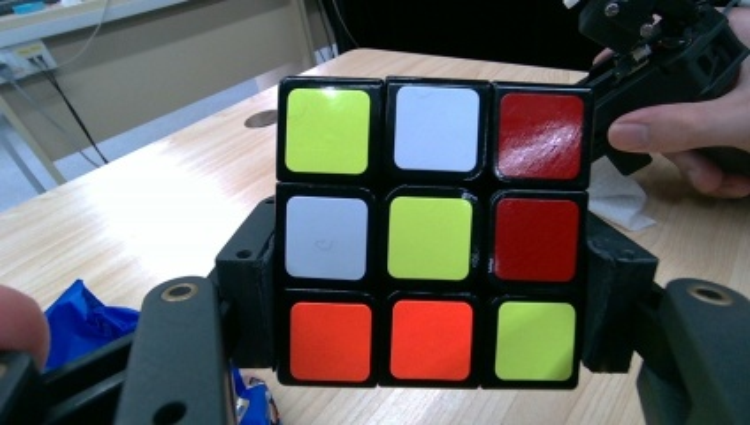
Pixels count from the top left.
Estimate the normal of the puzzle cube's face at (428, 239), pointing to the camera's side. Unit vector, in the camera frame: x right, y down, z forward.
x=-0.03, y=0.06, z=-1.00
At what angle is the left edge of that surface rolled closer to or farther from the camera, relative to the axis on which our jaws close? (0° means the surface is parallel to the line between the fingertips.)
2 degrees farther from the camera
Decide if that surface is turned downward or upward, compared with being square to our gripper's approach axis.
upward
